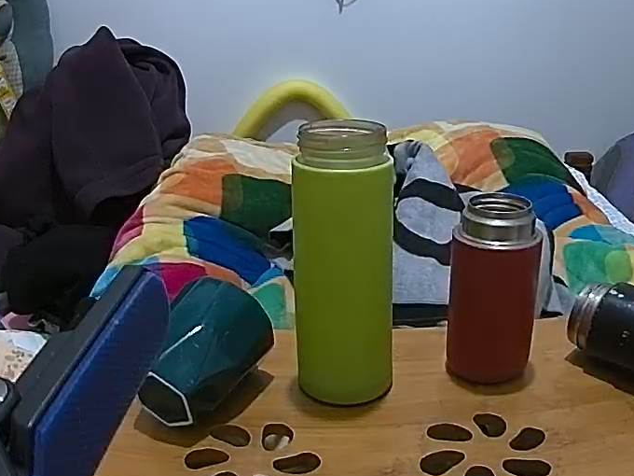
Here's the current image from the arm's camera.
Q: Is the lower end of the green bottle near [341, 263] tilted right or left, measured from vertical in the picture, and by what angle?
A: 1° right
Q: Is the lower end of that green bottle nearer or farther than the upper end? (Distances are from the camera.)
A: farther
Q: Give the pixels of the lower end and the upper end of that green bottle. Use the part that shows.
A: [346, 404] and [339, 120]
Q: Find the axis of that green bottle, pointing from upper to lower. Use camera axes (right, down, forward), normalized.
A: [0.02, 0.94, 0.35]
